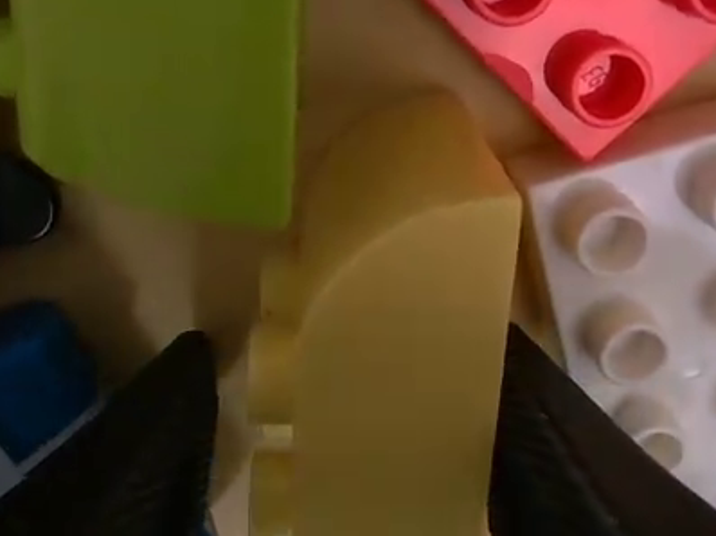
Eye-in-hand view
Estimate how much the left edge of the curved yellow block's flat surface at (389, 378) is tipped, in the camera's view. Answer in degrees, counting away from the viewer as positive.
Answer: -3
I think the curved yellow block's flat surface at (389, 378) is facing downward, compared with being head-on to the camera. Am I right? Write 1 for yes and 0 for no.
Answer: 1
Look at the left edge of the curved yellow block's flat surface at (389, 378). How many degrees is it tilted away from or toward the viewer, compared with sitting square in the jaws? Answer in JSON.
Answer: {"direction": "away", "degrees": 1}
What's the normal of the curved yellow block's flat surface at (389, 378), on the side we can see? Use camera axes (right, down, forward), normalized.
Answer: [0.00, 0.51, -0.86]
